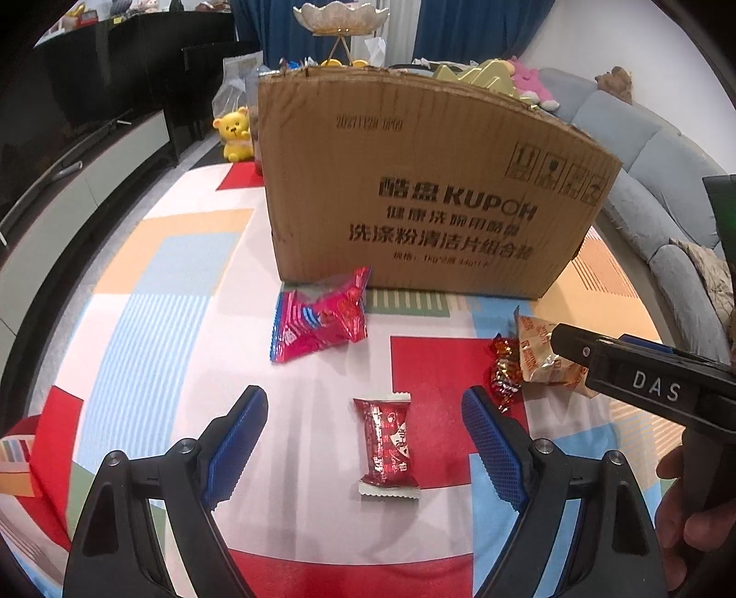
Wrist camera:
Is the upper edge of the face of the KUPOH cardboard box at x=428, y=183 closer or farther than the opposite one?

closer

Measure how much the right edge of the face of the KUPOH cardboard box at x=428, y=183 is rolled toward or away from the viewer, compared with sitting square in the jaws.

toward by 1 degree

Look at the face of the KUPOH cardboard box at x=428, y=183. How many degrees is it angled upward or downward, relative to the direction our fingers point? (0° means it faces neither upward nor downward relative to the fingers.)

down by 38 degrees

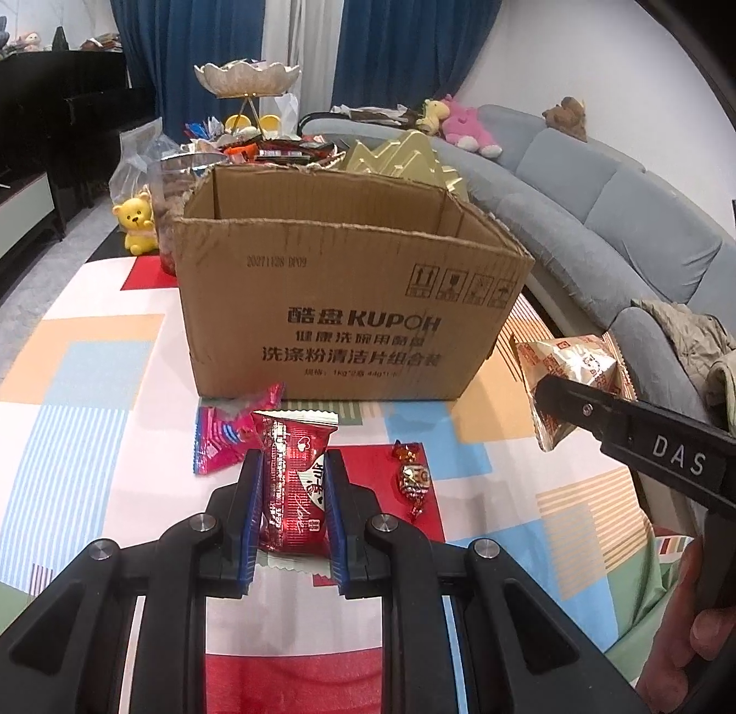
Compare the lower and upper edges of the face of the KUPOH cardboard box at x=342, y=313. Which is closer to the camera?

upper

